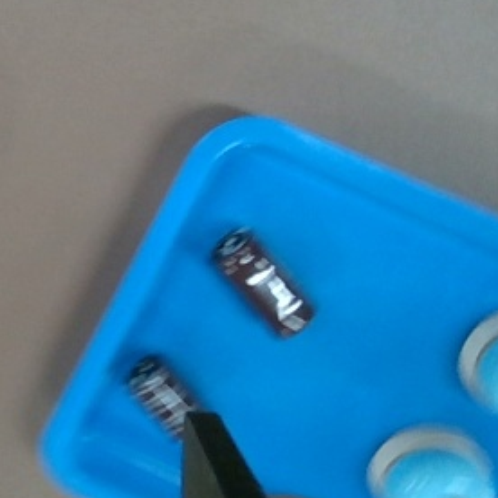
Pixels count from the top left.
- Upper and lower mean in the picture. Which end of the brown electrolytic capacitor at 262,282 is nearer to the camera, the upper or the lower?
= upper
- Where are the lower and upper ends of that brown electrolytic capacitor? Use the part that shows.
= 303,329 and 222,238
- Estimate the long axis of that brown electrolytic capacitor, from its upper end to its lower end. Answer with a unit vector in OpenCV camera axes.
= (0.63, 0.74, 0.23)
